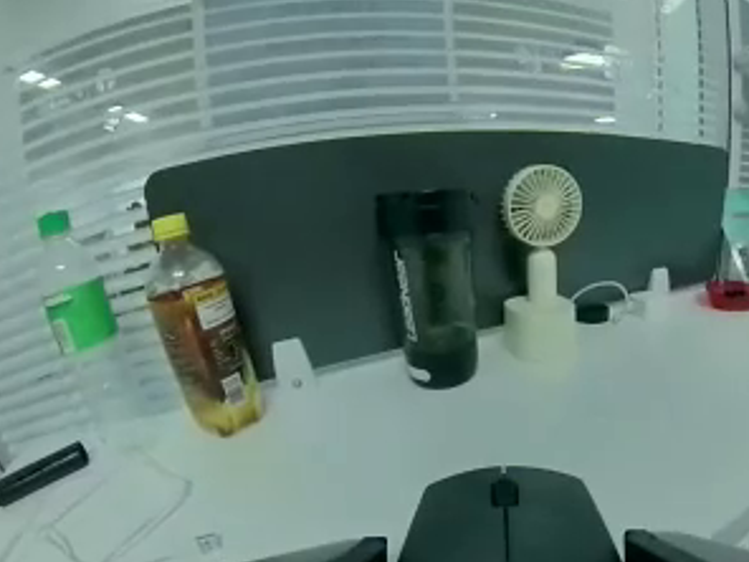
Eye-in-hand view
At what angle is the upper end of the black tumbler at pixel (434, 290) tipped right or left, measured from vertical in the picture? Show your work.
Ends: upper (421, 189); lower (448, 387)
Result: 8 degrees left

